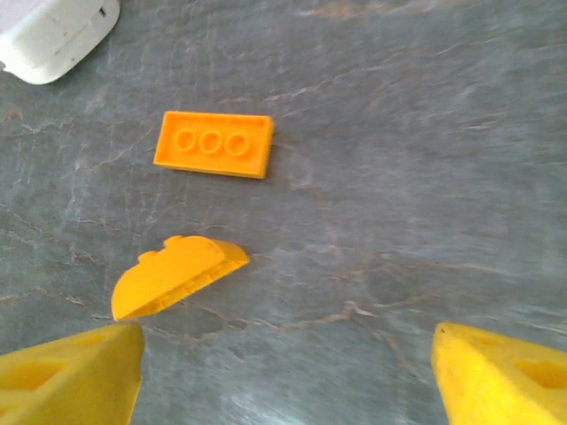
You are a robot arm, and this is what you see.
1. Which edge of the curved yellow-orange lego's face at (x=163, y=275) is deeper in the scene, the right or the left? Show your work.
Normal (right, down, forward): x=-0.24, y=-0.11, z=-0.96
Result: Left.
